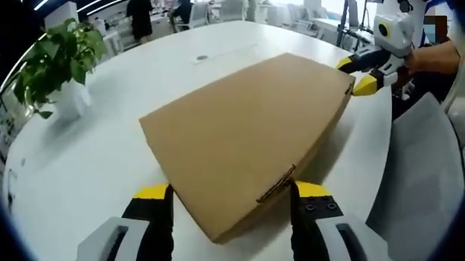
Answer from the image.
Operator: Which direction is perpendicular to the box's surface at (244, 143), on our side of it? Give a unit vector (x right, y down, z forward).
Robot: x=-0.09, y=-0.68, z=-0.73
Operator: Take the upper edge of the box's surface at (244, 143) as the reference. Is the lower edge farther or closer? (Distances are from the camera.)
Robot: closer
